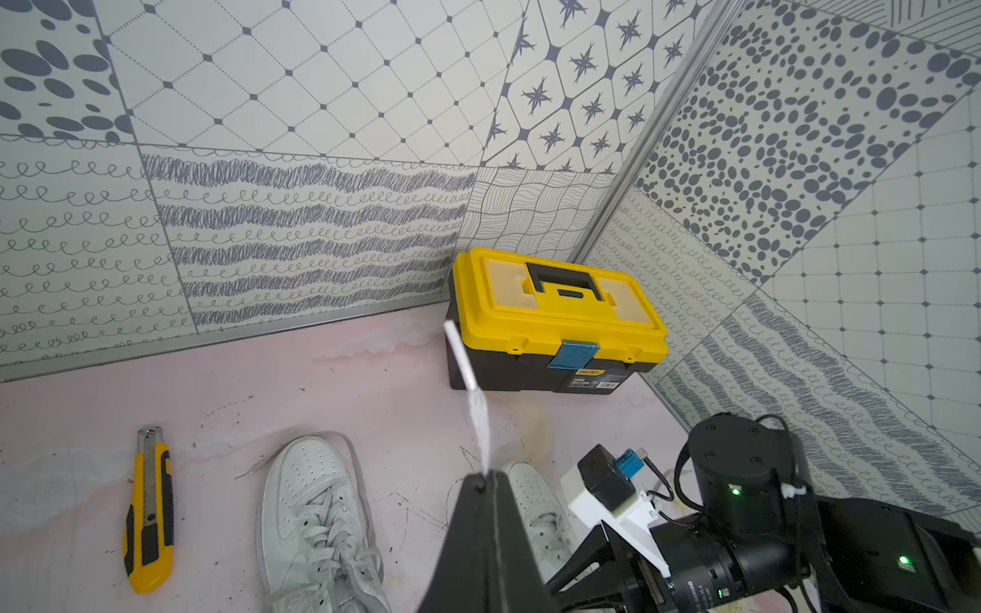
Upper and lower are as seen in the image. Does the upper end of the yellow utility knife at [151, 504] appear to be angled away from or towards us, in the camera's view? away
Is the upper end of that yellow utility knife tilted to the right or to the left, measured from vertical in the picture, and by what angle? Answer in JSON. {"direction": "right", "degrees": 3}
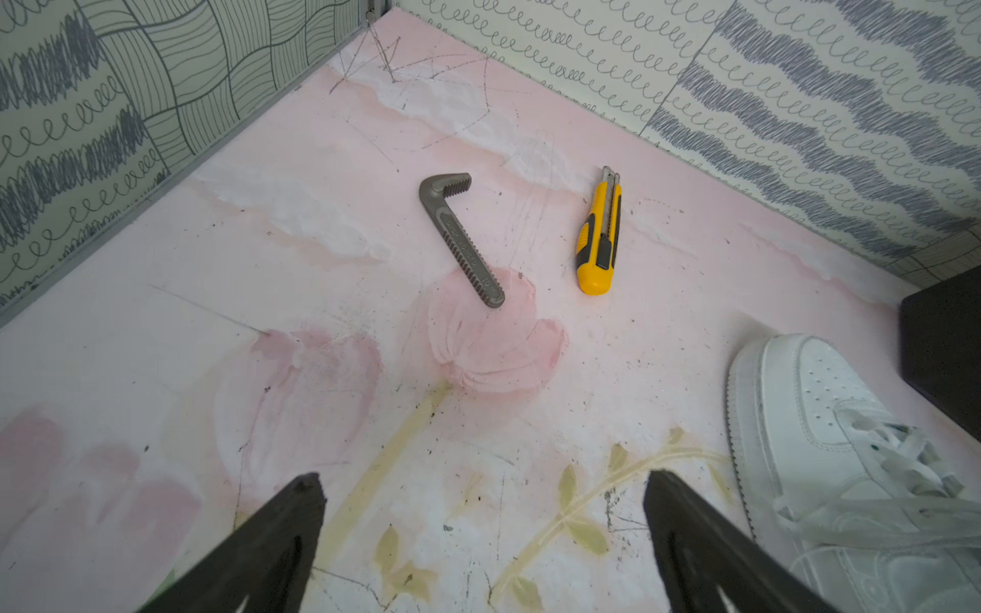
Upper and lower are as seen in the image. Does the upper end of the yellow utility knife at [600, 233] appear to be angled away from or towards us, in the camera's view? away
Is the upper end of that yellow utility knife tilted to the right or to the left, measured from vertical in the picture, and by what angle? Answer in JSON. {"direction": "right", "degrees": 11}
